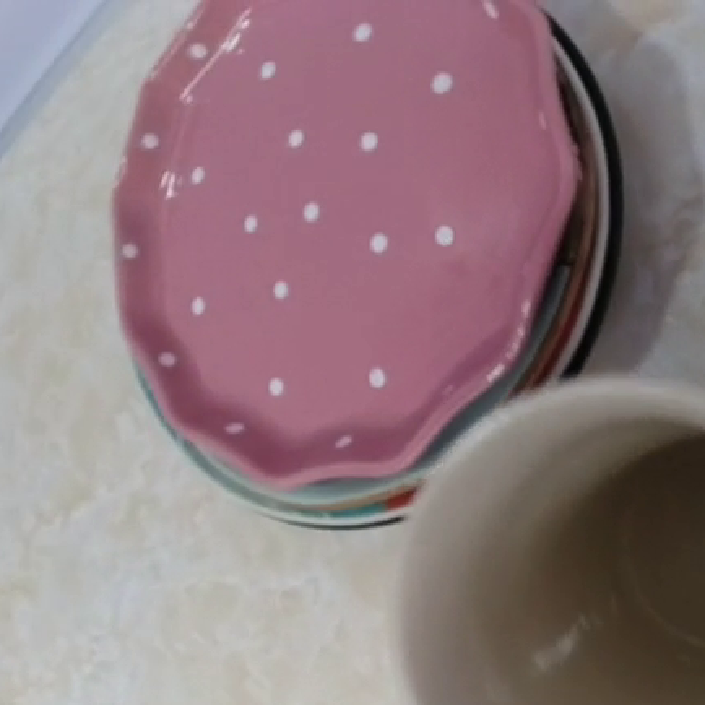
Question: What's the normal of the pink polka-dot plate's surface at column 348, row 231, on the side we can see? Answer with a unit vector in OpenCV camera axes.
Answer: [-0.60, -0.02, -0.80]

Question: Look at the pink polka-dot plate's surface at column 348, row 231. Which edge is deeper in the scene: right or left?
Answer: left

